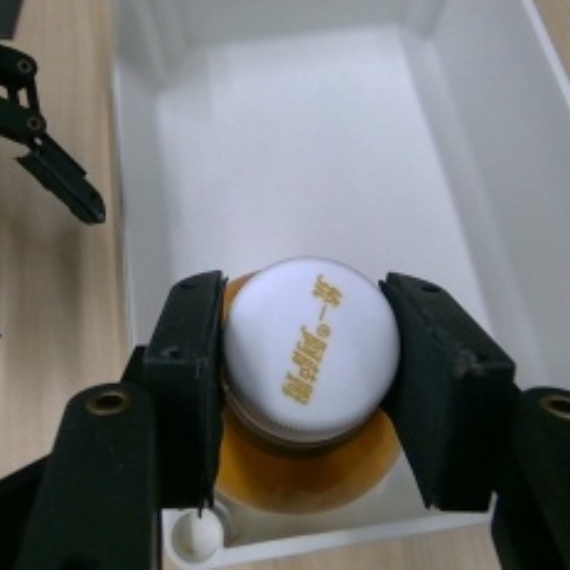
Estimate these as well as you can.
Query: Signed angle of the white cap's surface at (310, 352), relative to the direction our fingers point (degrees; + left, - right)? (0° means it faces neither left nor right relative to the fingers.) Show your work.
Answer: Normal (right, down, forward): (0.09, -0.33, -0.94)
Fingers: (-0.07, -0.33, 0.94)
Result: -2
